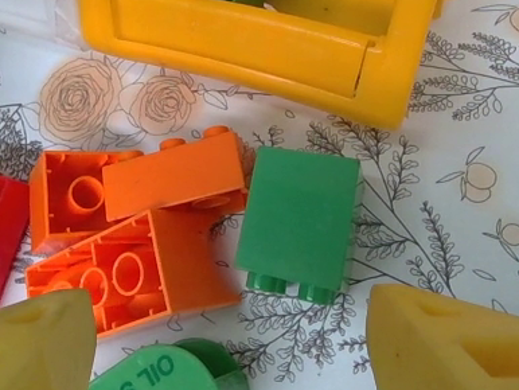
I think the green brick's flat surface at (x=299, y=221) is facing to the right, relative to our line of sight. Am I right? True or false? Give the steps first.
Normal (right, down, forward): x=-0.22, y=-0.19, z=-0.96
Result: false
